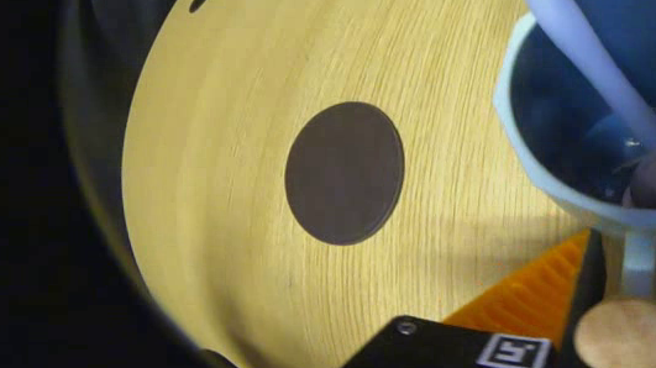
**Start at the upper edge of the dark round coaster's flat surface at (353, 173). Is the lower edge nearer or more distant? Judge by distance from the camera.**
Nearer

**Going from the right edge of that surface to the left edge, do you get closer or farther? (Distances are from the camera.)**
Farther

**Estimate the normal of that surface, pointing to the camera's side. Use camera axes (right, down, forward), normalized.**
[-0.65, -0.19, -0.74]

